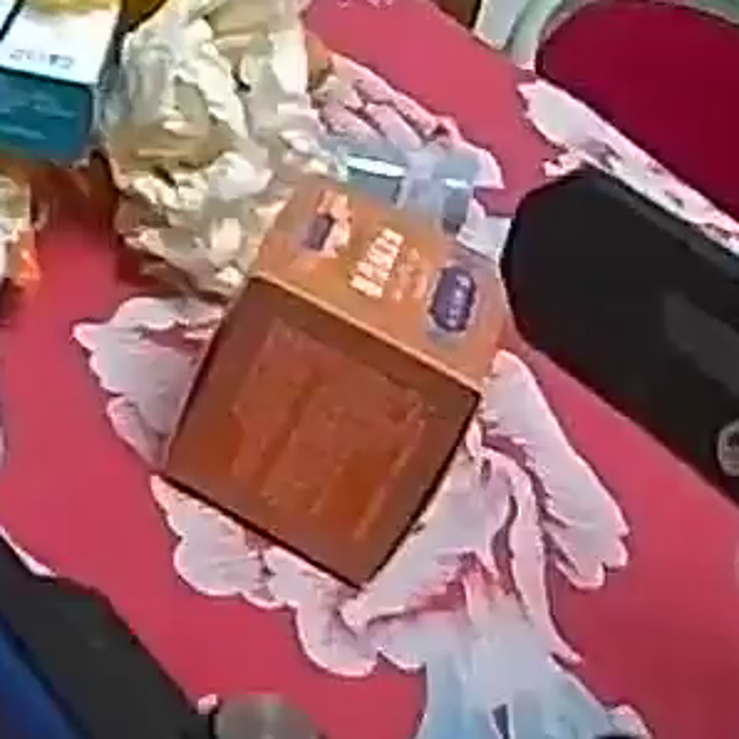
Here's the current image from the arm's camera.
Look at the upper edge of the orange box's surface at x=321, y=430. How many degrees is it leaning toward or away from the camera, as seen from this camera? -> Toward by 30 degrees.
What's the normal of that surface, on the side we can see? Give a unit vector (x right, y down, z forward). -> [-0.20, 0.46, -0.86]
